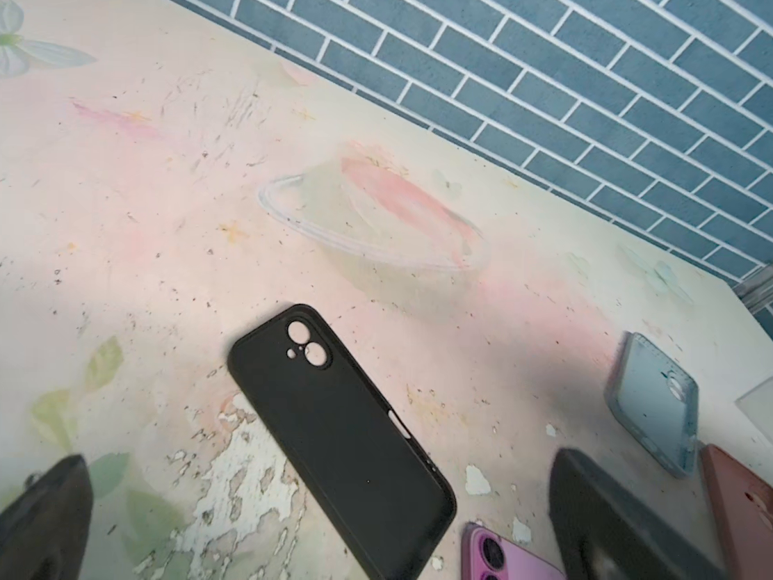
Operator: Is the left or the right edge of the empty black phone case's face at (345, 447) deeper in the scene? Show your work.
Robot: Normal (right, down, forward): [0.51, -0.60, -0.62]
Result: Right.
